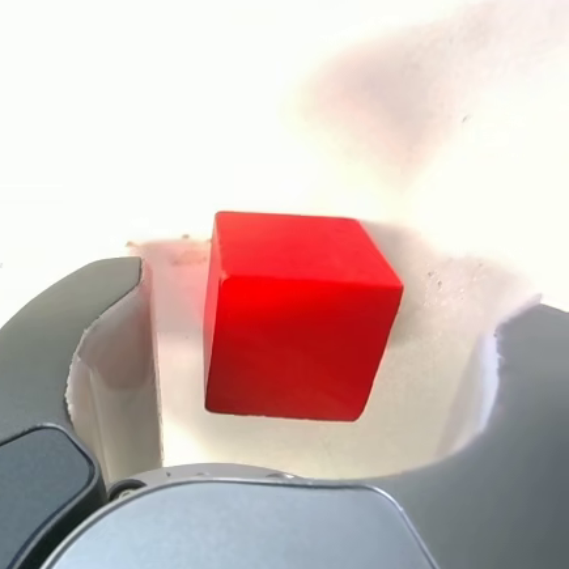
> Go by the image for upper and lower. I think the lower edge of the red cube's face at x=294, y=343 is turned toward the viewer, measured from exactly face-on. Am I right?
no
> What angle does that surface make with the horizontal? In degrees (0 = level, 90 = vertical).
1 degree
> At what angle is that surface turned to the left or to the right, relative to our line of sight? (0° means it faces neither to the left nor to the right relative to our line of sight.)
11 degrees to the right
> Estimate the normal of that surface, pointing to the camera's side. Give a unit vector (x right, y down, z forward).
[0.15, 0.46, -0.88]
